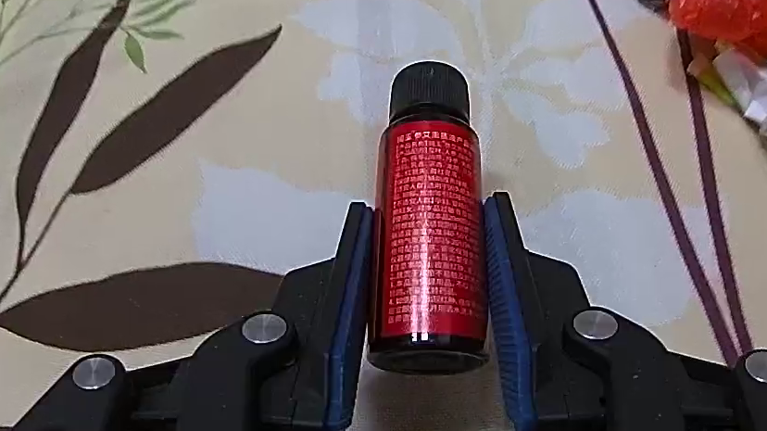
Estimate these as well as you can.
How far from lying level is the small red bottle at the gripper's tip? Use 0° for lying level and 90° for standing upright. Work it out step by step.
Ends: upper 426,61; lower 429,373
Axis, lower to upper (right, down, forward): [0.04, -0.85, 0.52]
Up: [-0.04, -0.52, -0.85]
Result: 0 degrees.
